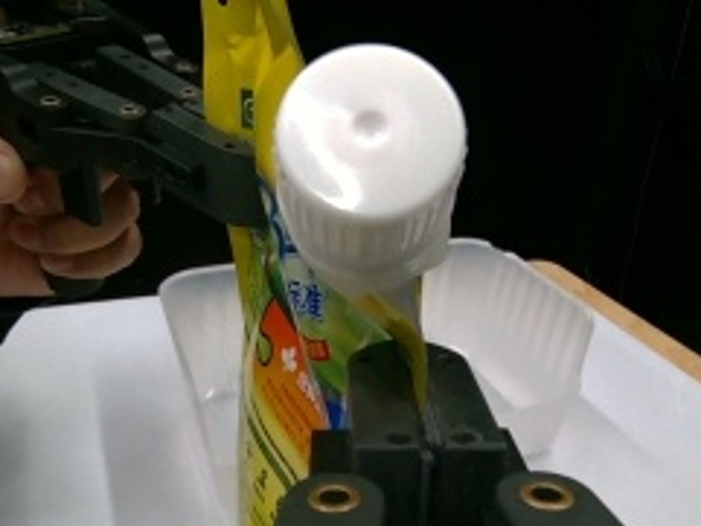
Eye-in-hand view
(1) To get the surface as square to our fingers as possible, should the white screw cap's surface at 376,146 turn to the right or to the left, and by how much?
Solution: Turn it 3 deg left
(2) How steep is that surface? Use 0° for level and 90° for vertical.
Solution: 44 deg
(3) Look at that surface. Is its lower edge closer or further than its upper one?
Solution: Closer
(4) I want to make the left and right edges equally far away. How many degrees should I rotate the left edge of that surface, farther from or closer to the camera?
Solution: Turn it 6 deg farther from the camera
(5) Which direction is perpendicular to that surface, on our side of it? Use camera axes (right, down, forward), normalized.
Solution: (0.06, -0.33, -0.94)
